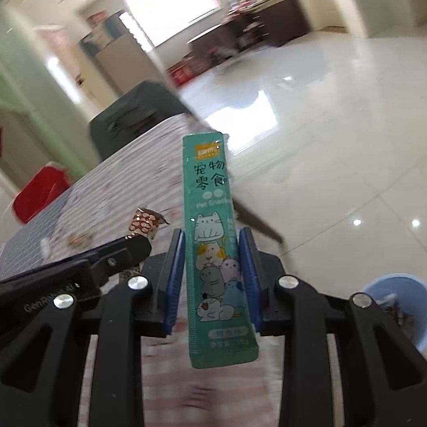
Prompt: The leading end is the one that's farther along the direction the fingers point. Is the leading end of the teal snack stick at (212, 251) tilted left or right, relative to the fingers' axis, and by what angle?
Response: 5° left

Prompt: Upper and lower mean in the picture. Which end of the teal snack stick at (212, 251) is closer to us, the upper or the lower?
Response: The lower end

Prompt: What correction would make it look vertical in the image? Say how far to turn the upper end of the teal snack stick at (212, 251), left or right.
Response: Turn it 4° right

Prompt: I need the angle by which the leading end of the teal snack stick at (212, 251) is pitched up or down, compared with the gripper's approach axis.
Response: 34° up

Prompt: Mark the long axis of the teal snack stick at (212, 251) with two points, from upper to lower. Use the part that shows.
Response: (203, 133) and (221, 366)

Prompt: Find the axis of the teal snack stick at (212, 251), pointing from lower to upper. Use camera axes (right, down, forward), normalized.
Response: x=-0.08, y=-0.84, z=0.53

